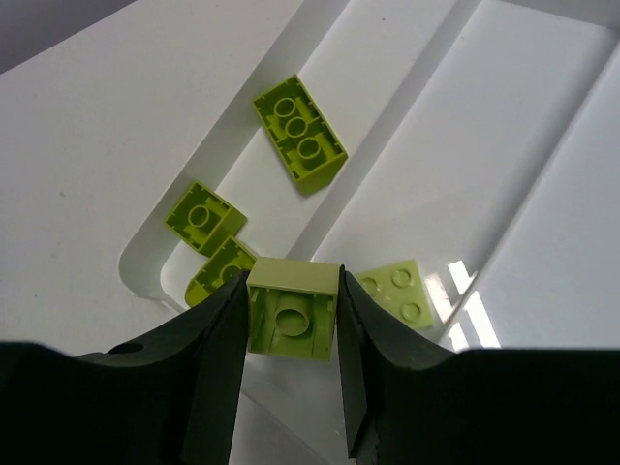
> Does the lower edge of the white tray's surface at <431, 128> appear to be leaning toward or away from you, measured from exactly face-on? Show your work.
Normal (right, down, forward): (-0.26, -0.29, -0.92)
Result: toward me
